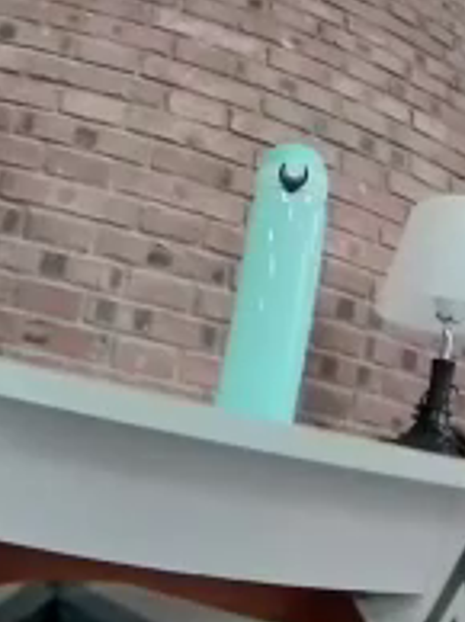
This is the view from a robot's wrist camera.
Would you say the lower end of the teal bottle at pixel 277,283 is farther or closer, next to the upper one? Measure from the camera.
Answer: Closer.
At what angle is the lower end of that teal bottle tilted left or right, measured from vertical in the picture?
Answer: 8° left.
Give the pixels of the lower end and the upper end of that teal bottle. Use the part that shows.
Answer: 254,416 and 292,145
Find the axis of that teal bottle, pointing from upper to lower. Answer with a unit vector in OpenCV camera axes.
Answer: [-0.16, 0.98, -0.12]
